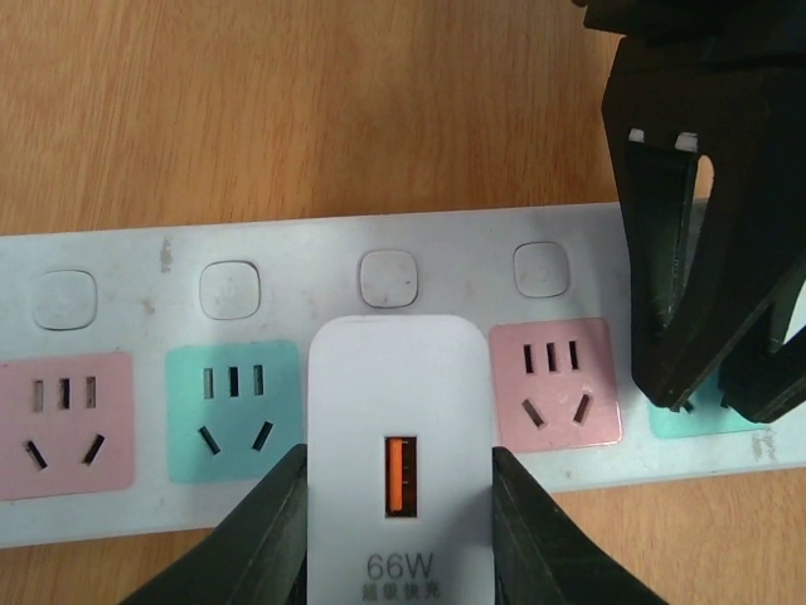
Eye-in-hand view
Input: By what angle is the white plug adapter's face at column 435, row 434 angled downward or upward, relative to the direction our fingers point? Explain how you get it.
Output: Normal (right, down, forward): (0.04, -0.09, -1.00)
Fingers: (0.01, -0.44, 0.90)
Result: 31° upward
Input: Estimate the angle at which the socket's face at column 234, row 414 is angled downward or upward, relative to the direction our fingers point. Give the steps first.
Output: Normal (right, down, forward): (0.07, -0.14, -0.99)
Fingers: (0.01, -0.44, 0.90)
Result: 35° upward
